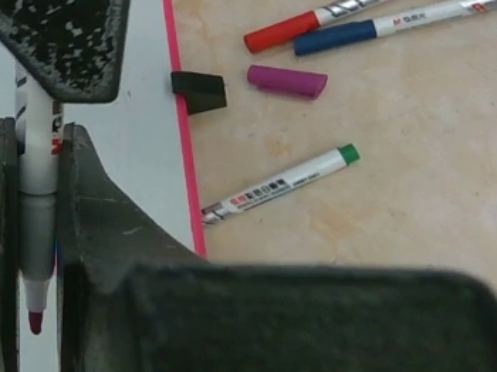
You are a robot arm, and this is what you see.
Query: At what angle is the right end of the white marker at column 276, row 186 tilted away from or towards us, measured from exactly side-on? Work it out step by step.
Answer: Ends: right column 356, row 150; left column 201, row 219
Axis, left to right (right, down, forward): [0.89, -0.43, -0.12]
Result: towards by 5°
